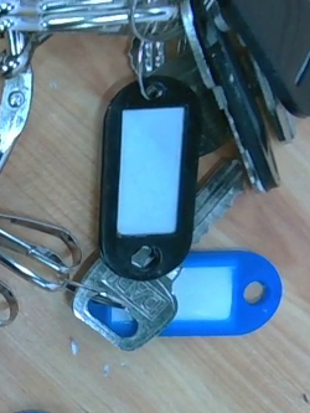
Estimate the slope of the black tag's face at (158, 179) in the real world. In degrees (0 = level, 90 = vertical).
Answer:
1°
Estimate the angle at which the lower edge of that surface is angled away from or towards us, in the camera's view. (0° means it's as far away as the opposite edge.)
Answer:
Away by 3°
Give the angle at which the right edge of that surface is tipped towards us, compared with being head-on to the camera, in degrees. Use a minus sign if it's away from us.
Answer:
-25
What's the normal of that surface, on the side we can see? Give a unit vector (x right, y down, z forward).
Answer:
x=0.41, y=0.09, z=-0.91
